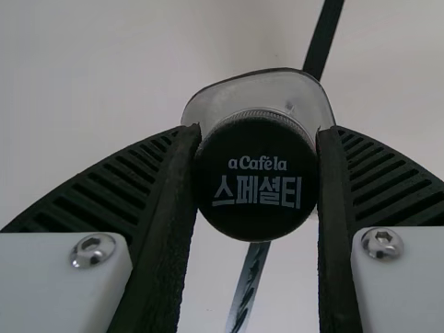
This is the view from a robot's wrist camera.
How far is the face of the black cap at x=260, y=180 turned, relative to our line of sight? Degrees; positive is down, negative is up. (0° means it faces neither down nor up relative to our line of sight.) 15
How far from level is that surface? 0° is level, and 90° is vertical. 11°.
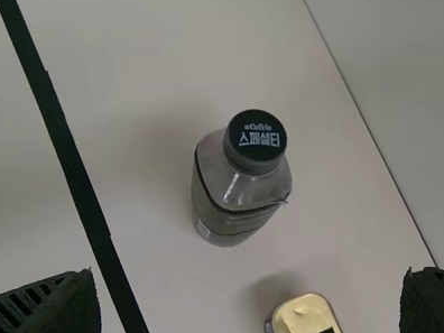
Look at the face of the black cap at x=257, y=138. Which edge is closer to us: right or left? Left.
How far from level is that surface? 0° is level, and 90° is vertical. 1°.
